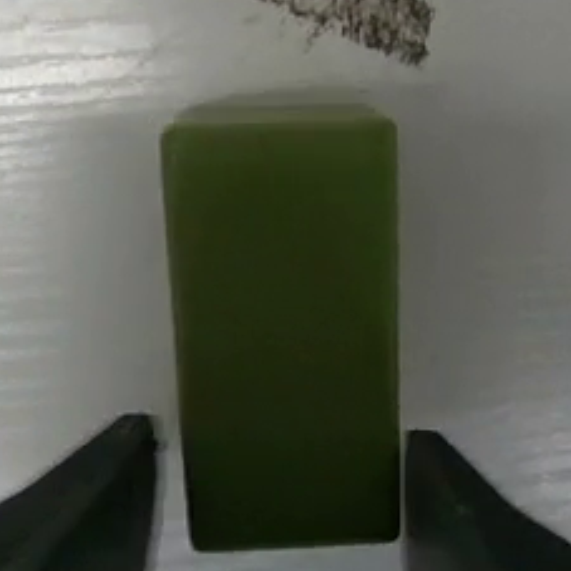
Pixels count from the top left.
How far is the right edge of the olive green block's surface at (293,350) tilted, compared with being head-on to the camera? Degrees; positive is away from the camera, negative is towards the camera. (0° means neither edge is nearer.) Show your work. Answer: Normal (right, down, forward): [0.05, 0.24, -0.97]
Result: 3
